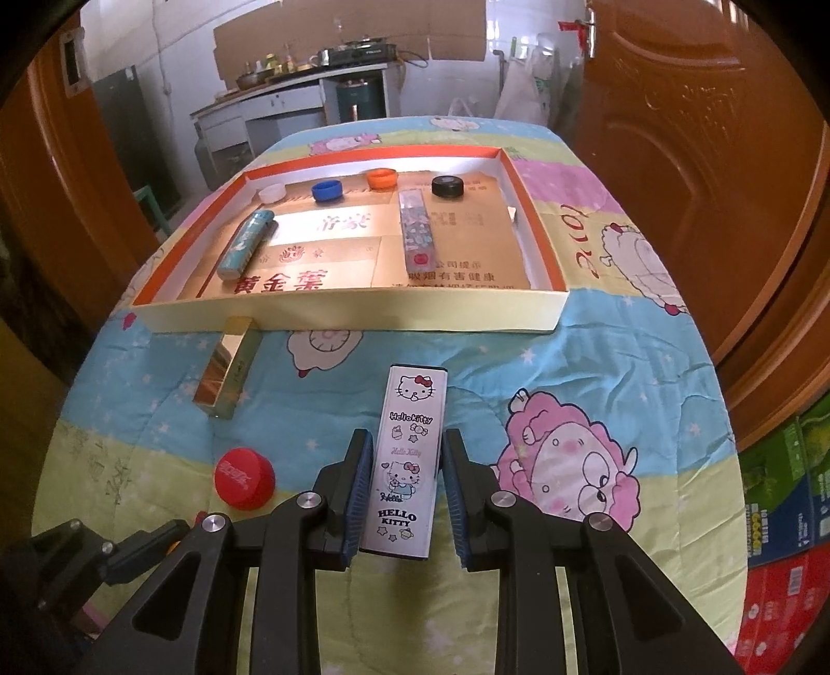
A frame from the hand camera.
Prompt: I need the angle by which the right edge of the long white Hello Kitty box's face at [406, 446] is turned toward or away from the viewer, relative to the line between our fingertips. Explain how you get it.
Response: Normal (right, down, forward): x=-0.03, y=-0.59, z=-0.81
Line between the fingertips: x=1.00, y=0.00, z=0.02
Result: 3 degrees toward

